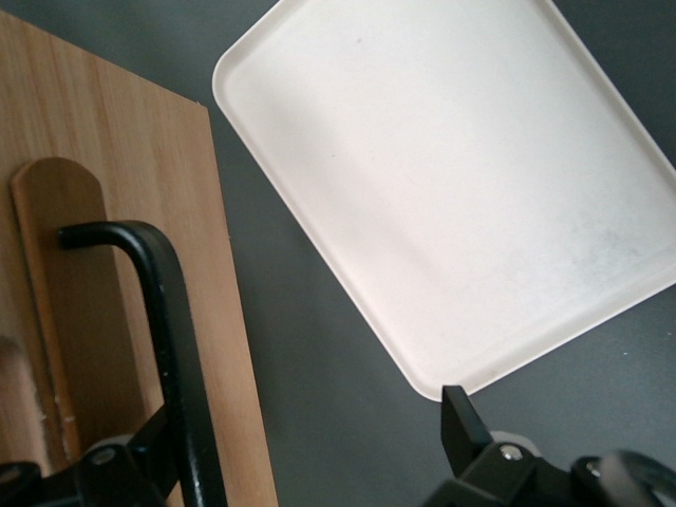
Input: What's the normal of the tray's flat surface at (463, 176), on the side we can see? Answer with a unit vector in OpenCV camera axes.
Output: x=-0.24, y=0.12, z=-0.96
